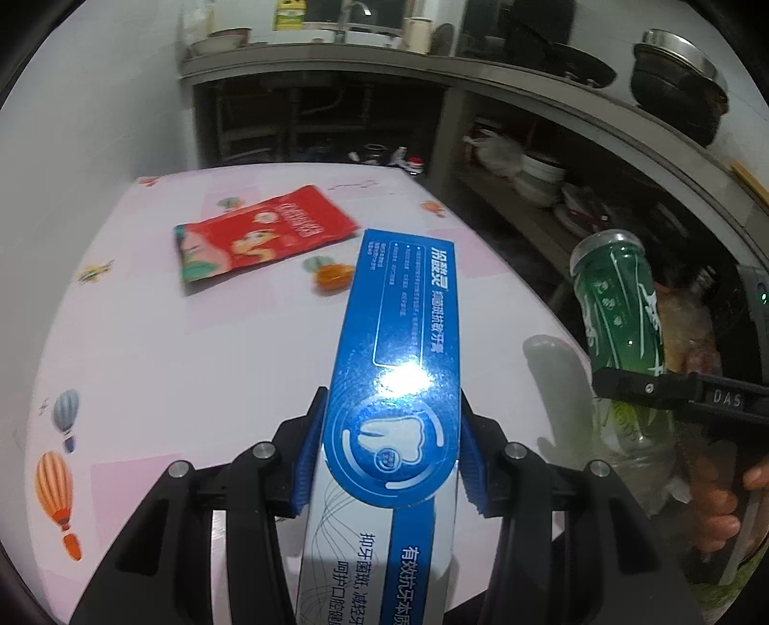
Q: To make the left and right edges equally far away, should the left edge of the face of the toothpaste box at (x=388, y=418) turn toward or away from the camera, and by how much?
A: turn it away from the camera by 2°
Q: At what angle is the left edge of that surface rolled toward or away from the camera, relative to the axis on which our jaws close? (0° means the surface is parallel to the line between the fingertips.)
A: toward the camera by 1°
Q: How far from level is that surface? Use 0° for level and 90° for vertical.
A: 11°
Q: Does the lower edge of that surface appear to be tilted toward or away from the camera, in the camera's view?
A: toward the camera
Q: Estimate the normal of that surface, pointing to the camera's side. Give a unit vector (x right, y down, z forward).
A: (0.03, -0.56, -0.83)
